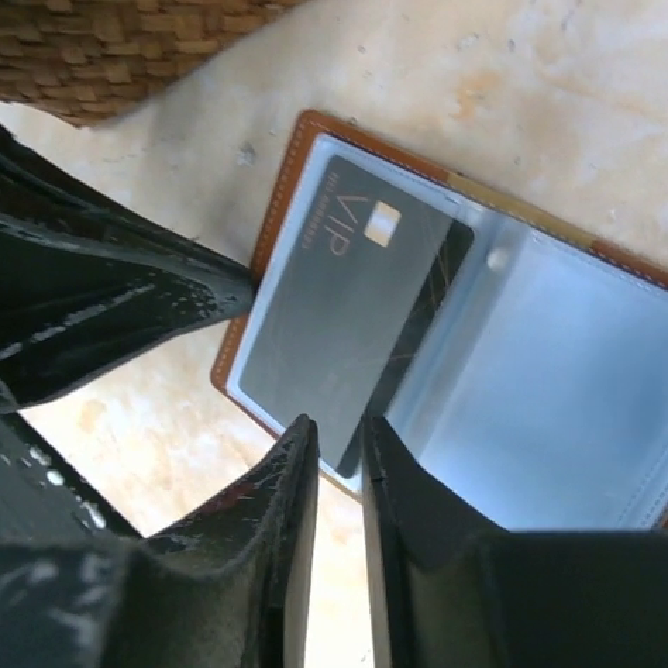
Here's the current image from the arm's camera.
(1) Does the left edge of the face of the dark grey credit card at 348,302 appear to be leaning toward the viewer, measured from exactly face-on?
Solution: No.
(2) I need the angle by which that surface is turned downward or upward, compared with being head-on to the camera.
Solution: 0°.
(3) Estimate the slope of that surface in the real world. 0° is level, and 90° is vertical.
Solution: 2°.
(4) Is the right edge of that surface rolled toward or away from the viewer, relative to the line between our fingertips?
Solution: Toward.
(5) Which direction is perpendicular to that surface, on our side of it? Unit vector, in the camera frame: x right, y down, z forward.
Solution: x=-0.57, y=0.04, z=-0.82
